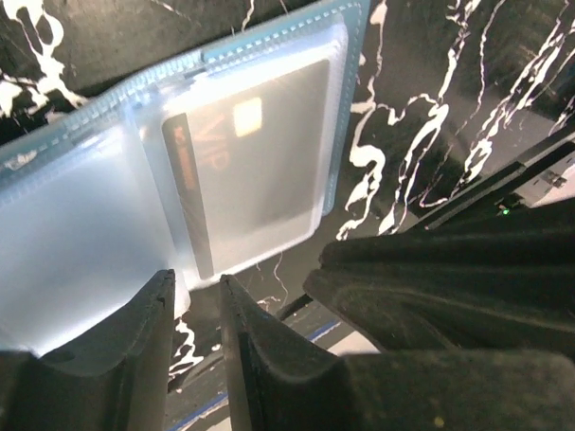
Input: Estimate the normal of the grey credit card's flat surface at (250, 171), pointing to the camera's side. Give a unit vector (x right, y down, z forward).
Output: [0.55, 0.65, -0.52]
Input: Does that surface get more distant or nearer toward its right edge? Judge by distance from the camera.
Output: more distant
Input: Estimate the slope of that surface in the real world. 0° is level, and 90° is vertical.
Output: 3 deg
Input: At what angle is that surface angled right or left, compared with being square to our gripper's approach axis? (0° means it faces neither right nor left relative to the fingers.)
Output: 26 deg right
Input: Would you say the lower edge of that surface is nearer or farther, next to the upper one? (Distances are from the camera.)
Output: farther
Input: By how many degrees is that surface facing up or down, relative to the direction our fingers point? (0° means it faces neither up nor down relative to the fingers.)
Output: 2 deg up
